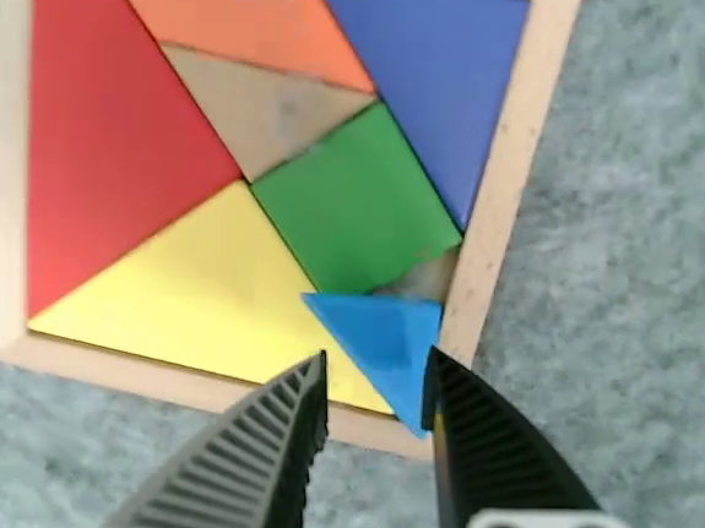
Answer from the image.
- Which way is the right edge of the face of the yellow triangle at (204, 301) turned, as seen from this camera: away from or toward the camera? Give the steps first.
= Normal (right, down, forward): (-0.11, 0.31, -0.94)
Result: toward
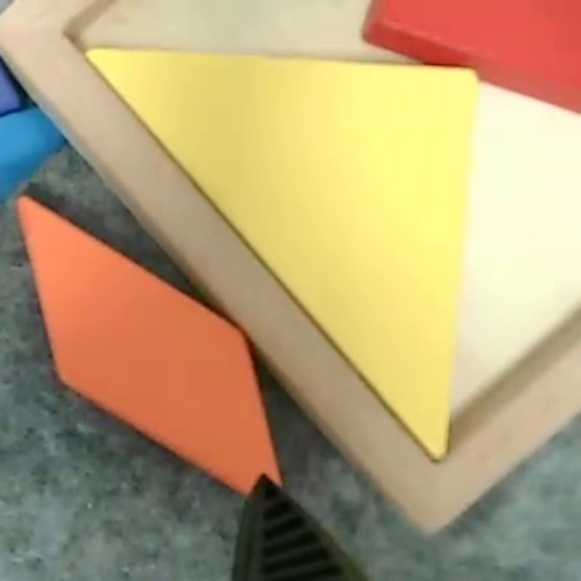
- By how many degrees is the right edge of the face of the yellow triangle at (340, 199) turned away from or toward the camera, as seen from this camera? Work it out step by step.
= Normal (right, down, forward): (0.28, -0.08, -0.96)
Result: away by 20 degrees
